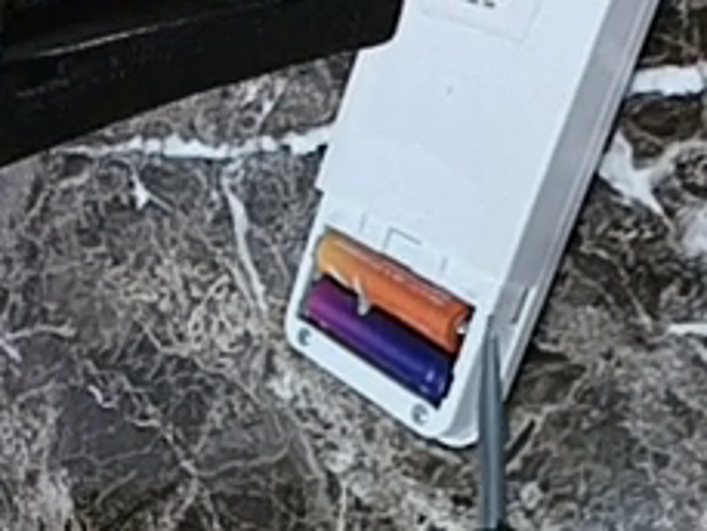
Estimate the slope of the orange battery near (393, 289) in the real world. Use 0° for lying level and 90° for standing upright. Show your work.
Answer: Ends: left (317, 246); right (468, 334)
Axis, right to left (right, down, forward): (-0.63, -0.37, 0.68)
Up: (-0.70, -0.07, -0.71)
Result: 1°.
